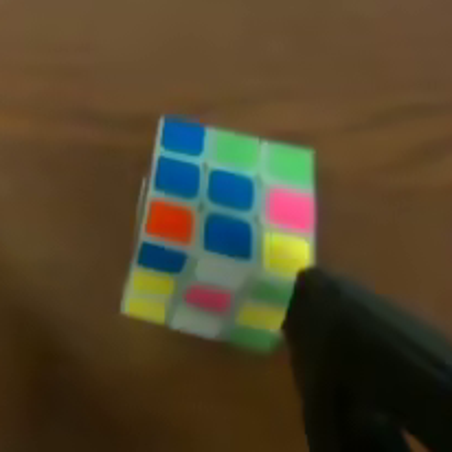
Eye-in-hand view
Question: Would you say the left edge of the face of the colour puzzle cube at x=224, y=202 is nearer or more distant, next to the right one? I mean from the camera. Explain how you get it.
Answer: Normal (right, down, forward): (0.25, -0.52, -0.82)
Result: nearer

